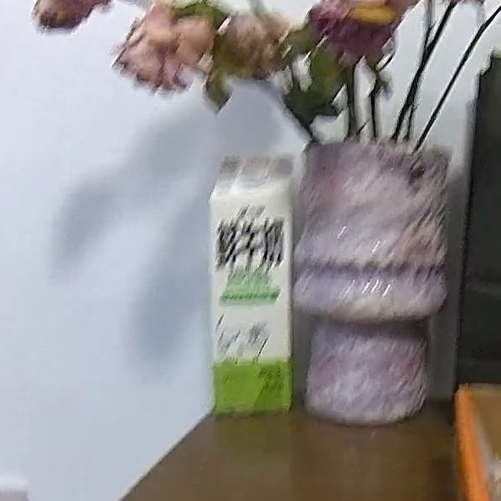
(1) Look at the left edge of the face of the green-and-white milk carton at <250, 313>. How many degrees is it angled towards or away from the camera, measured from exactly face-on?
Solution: away by 5 degrees
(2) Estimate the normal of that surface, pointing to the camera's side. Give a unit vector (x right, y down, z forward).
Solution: [-0.09, 0.06, -0.99]
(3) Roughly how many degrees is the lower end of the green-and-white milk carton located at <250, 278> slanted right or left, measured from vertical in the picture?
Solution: left by 2 degrees
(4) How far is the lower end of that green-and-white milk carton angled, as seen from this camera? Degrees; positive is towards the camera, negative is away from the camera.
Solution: -4
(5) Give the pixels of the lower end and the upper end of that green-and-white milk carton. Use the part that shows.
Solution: <251, 414> and <258, 143>
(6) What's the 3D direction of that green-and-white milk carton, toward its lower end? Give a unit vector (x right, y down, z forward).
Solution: [-0.01, 1.00, 0.03]
